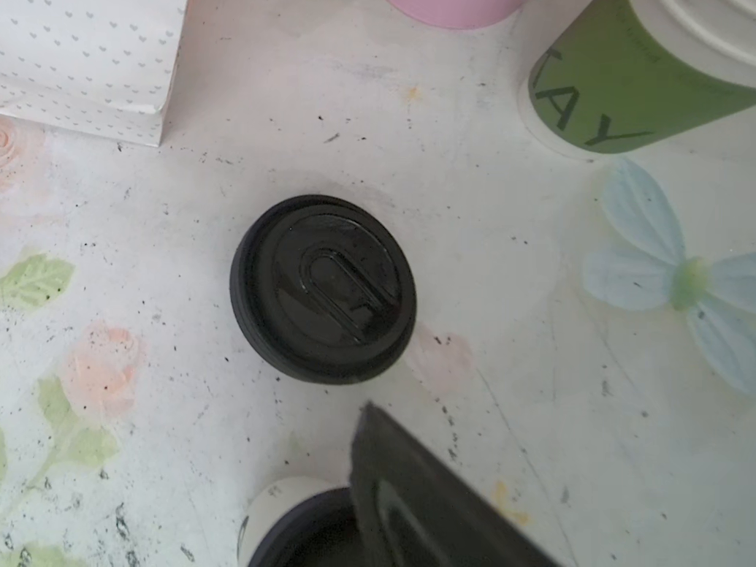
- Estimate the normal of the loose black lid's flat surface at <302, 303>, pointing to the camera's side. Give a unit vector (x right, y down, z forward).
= (0.38, -0.20, -0.90)
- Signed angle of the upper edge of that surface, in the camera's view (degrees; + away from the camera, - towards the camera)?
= 9
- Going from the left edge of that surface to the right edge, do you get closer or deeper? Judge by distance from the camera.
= deeper
